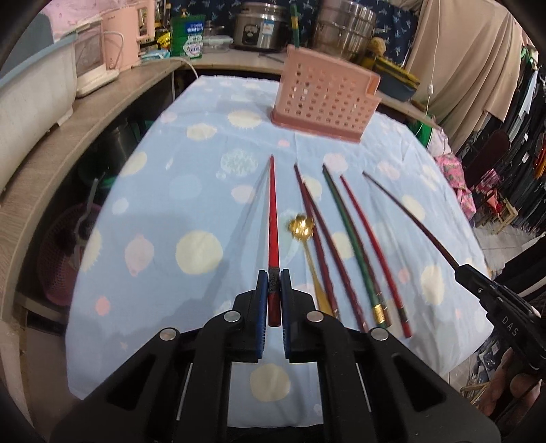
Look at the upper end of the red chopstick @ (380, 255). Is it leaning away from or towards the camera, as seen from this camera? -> Away from the camera
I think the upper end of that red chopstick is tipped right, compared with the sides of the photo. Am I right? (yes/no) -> No
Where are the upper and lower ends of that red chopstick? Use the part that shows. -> (340, 176) and (409, 337)
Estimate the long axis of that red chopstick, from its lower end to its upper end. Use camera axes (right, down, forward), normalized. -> (-0.22, -0.83, 0.52)
